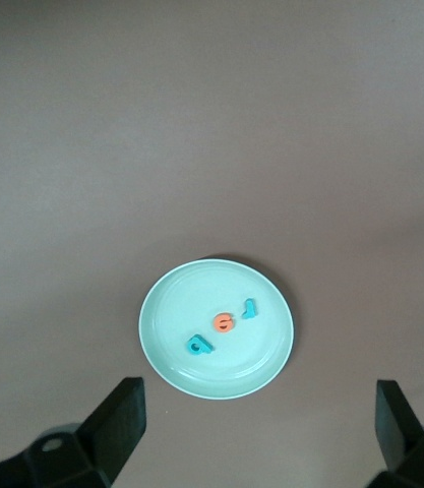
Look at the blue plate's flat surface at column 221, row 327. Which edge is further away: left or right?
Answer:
left
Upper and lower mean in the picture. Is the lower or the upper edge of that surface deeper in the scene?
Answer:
lower
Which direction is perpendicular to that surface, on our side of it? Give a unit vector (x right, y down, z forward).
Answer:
(-0.17, 0.23, -0.96)
